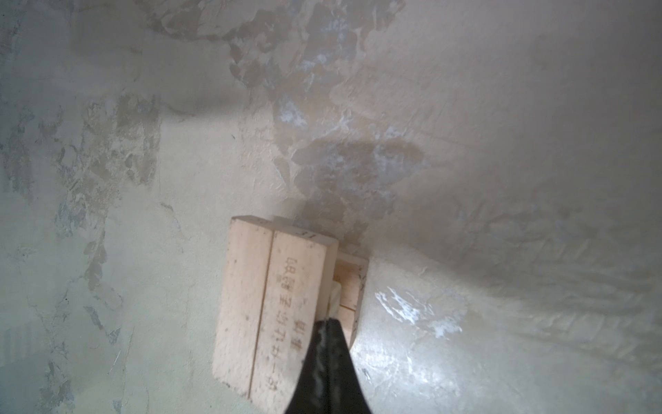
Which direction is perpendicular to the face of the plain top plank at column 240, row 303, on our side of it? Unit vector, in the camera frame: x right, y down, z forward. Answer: x=-0.39, y=0.02, z=-0.92
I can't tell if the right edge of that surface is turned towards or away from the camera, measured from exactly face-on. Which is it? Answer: Towards the camera.
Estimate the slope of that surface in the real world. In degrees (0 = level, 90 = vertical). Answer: 2°.
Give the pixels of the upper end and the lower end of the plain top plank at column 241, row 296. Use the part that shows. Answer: column 253, row 216 and column 227, row 398
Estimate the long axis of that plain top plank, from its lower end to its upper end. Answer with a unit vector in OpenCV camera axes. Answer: x=0.18, y=-0.98, z=-0.10
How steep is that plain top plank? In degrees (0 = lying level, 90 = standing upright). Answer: 1°.
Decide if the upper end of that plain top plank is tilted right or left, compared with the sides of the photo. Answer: Right.
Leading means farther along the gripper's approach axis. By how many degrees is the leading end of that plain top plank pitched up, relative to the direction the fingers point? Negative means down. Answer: 68
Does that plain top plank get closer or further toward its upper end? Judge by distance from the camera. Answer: Closer.
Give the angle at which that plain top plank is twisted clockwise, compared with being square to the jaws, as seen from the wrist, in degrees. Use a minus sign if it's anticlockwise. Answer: 11
